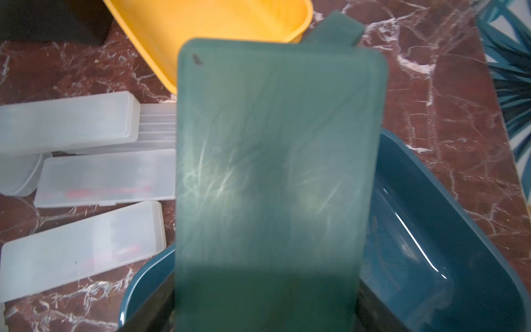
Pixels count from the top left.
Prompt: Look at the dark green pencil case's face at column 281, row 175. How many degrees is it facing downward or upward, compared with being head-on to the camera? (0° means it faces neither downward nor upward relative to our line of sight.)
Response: 9° downward.

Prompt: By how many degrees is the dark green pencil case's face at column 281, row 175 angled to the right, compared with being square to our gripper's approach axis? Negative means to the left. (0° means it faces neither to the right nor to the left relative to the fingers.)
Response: -1

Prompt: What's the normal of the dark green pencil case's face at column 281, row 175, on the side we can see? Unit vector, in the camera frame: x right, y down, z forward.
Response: (0.00, 0.12, -0.99)

